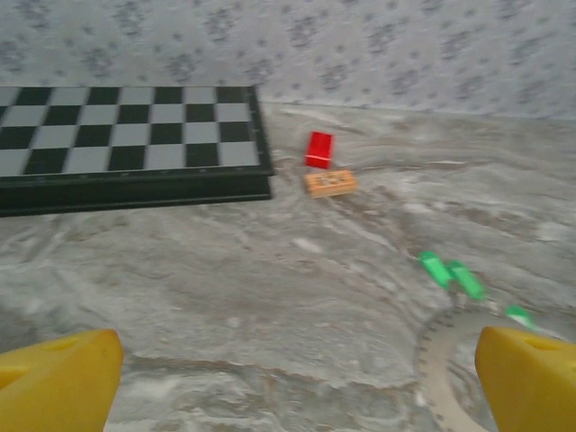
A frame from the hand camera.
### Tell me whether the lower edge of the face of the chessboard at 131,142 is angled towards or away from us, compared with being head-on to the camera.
Towards us

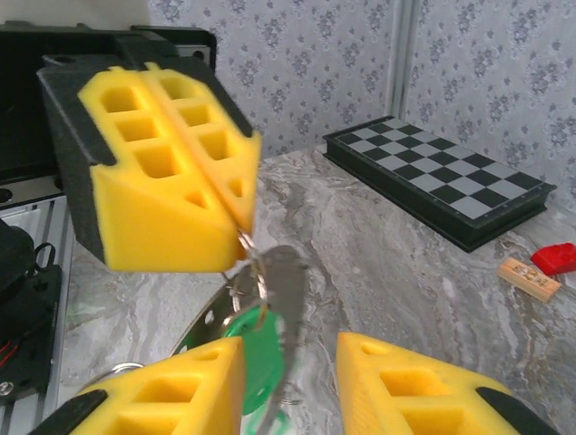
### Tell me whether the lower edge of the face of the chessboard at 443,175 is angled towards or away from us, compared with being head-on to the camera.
Towards us

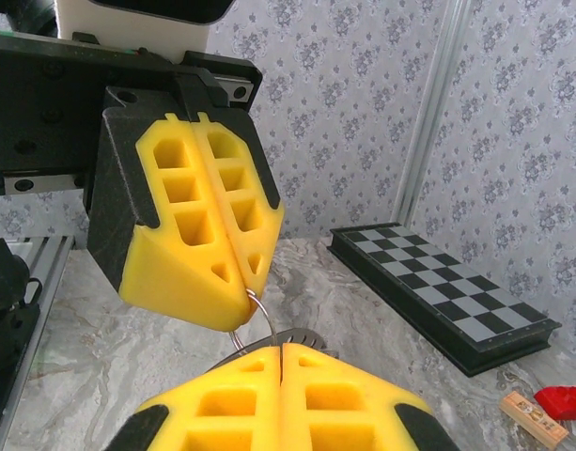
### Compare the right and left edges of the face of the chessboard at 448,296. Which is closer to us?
The left edge

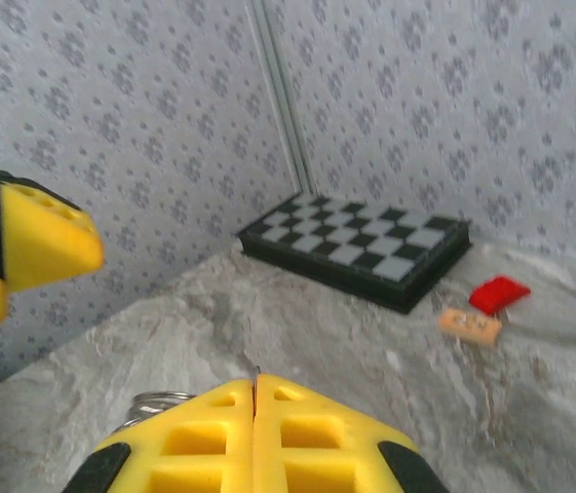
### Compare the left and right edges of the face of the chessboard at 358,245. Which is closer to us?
The right edge

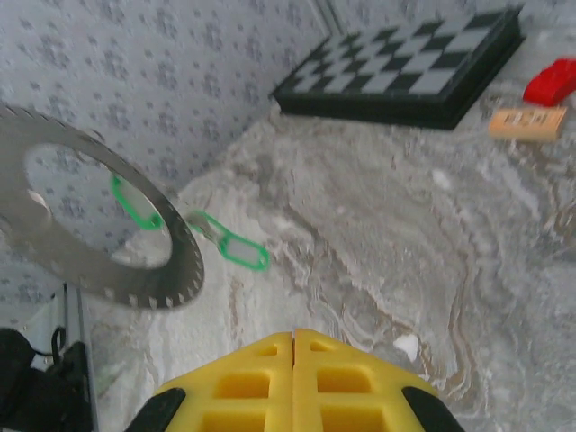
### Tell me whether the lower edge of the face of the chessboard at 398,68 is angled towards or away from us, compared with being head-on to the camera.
Towards us

